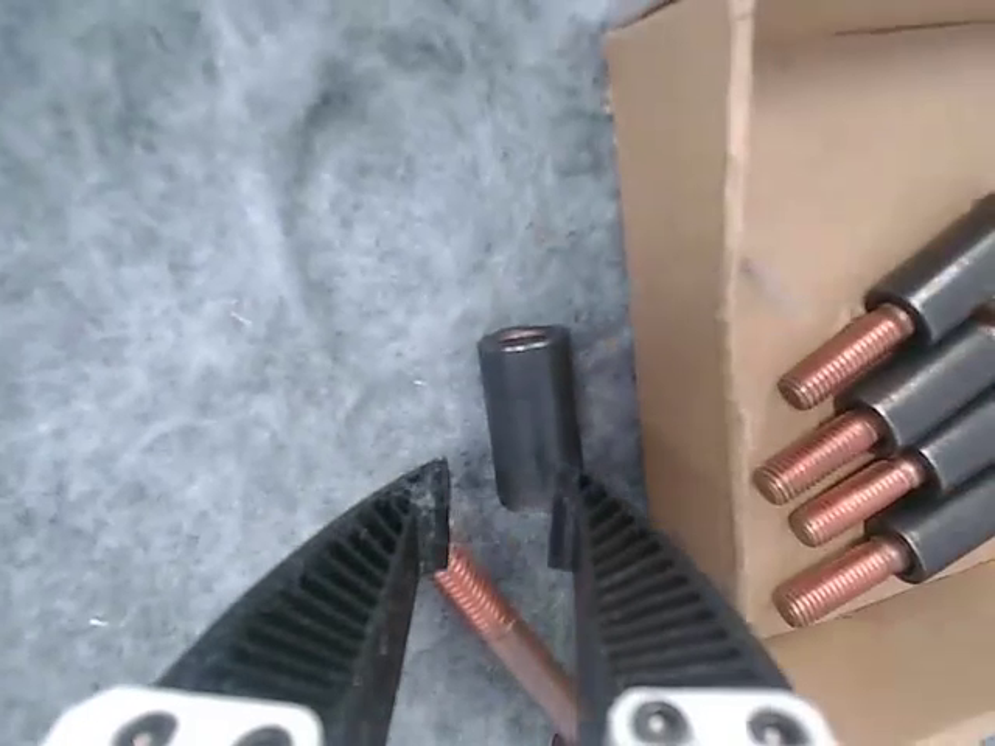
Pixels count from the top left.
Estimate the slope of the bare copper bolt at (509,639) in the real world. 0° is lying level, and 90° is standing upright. 1°
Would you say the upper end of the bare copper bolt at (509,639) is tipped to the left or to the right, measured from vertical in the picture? left
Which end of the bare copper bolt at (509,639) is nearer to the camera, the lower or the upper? upper
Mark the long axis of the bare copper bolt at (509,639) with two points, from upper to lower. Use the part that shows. (441,555) and (584,730)
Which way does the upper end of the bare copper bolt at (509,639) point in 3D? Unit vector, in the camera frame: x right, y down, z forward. x=-0.56, y=-0.78, z=-0.28
